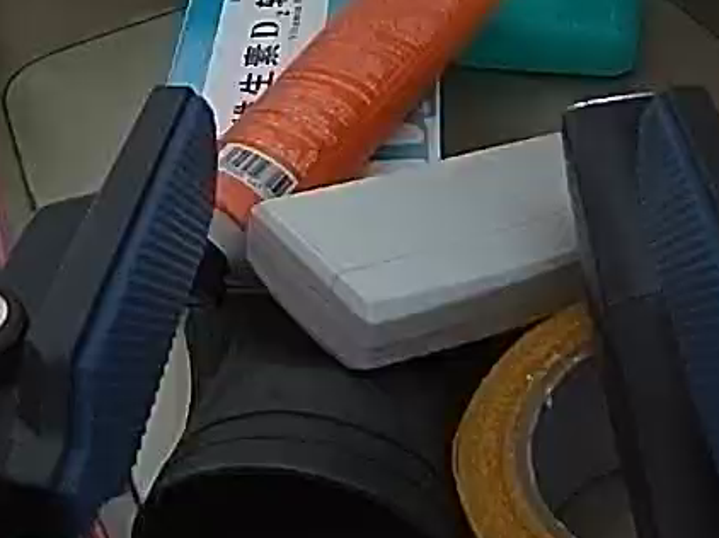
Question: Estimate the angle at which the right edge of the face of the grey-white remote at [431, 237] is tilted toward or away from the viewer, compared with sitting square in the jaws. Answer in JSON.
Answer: {"direction": "toward", "degrees": 2}

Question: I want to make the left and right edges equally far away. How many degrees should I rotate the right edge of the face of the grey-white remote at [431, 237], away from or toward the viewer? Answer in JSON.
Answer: {"turn": "away", "degrees": 2}

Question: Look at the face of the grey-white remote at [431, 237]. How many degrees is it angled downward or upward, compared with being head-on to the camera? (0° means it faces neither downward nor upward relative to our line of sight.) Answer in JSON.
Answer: {"direction": "up", "degrees": 49}

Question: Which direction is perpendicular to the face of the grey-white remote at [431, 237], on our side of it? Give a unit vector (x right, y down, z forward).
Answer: [-0.06, -0.73, -0.68]

